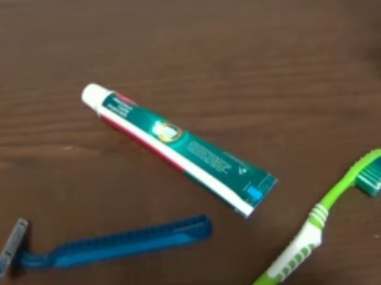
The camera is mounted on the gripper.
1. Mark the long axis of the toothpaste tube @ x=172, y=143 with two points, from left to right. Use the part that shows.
x=85, y=89 and x=265, y=201
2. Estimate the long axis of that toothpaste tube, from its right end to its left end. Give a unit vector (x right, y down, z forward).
(-0.79, -0.46, 0.40)
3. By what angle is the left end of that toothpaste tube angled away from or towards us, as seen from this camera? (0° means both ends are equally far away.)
26 degrees away.
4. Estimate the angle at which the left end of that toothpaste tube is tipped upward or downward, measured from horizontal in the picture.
32 degrees up.
